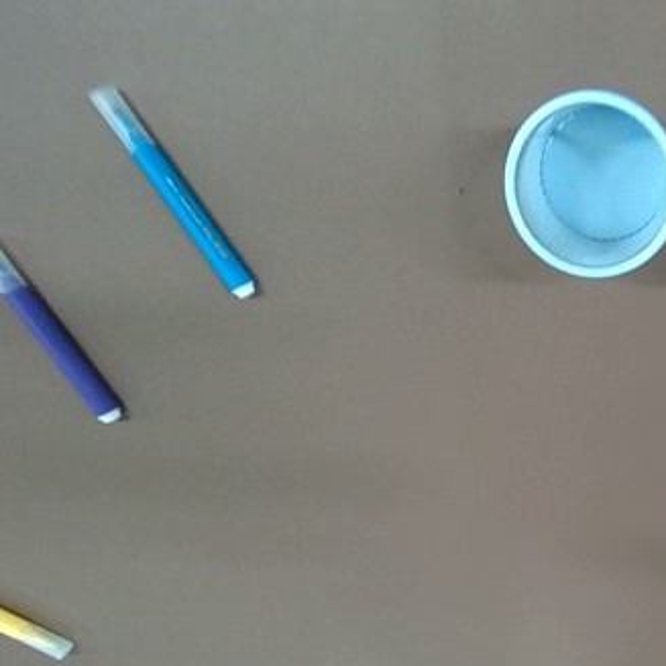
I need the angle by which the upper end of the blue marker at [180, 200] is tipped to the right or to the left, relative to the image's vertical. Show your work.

Ends: upper [98, 87]; lower [249, 296]
Result: 36 degrees left

